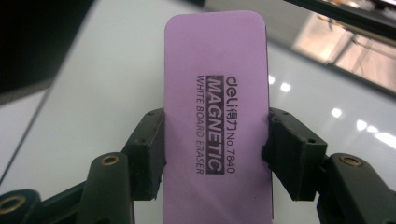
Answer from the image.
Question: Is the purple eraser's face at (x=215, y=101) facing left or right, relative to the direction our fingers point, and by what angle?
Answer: 6° left.

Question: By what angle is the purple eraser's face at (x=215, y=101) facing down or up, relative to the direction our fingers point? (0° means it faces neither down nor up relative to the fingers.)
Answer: 19° up.

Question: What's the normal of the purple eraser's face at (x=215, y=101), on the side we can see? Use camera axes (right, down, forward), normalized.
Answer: x=-0.08, y=-0.03, z=-1.00

